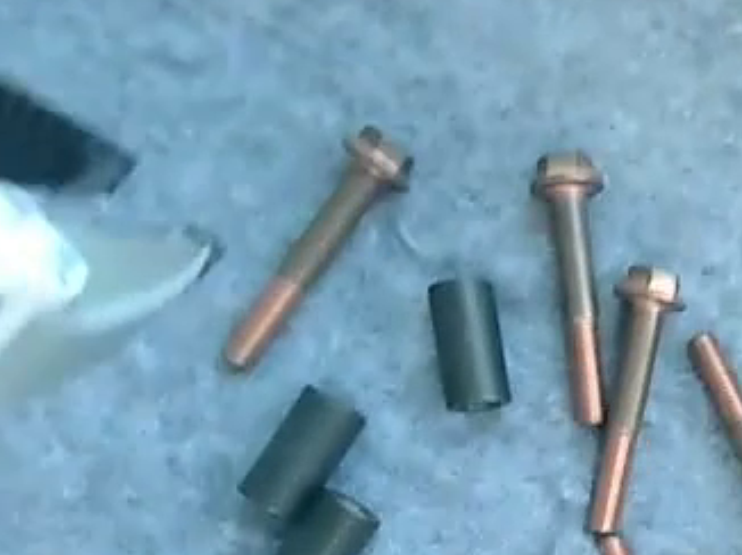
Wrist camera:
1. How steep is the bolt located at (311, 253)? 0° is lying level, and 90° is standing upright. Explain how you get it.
Ends: upper (390, 139); lower (232, 366)
Axis, lower to upper (right, down, forward): x=0.57, y=-0.82, z=0.04
Up: x=-0.21, y=-0.27, z=-0.94
Result: 4 deg
